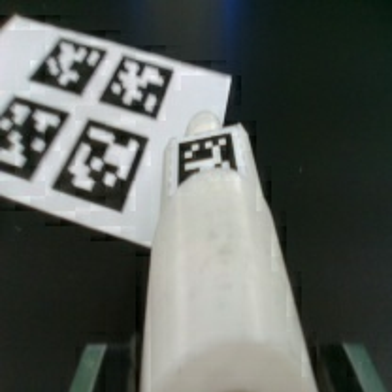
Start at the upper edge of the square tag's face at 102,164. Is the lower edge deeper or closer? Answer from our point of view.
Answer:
Closer
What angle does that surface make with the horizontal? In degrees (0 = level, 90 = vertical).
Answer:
0°
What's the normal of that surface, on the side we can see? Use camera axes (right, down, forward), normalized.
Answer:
(0.01, -0.76, -0.65)
